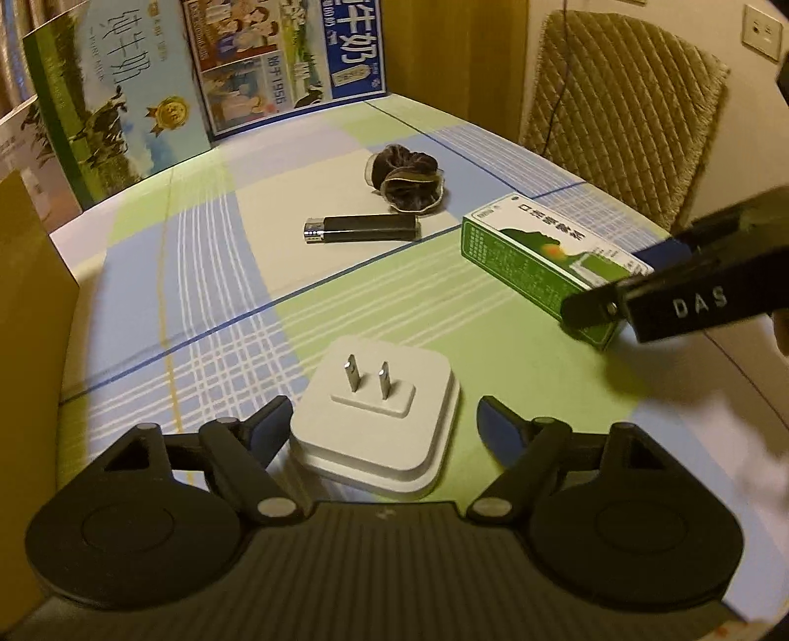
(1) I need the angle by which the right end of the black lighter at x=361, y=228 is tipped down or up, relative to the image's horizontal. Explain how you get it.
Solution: Ends: right x=419, y=227; left x=303, y=231
Result: Up by 2 degrees.
